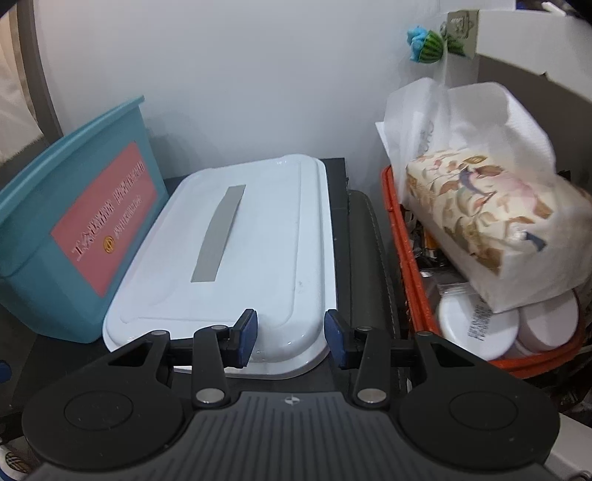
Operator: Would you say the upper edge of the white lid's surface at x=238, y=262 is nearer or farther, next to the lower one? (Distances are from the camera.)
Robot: Farther.
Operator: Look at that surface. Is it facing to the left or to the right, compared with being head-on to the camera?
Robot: Left.
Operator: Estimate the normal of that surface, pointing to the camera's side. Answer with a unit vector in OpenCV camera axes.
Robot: [-0.15, -0.73, -0.67]
